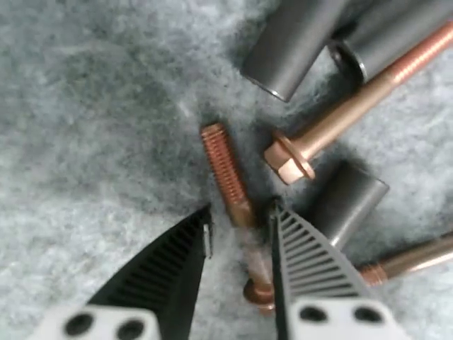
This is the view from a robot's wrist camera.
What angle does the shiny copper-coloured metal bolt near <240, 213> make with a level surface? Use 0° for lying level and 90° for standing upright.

2 deg

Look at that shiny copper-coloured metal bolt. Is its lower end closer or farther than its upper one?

Farther

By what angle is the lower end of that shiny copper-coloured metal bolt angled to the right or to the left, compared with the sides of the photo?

18 deg right

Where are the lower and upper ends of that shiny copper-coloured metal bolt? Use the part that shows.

<272, 311> and <211, 124>

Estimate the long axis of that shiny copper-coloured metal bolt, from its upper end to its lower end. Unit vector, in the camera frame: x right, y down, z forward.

[0.29, 0.89, 0.35]

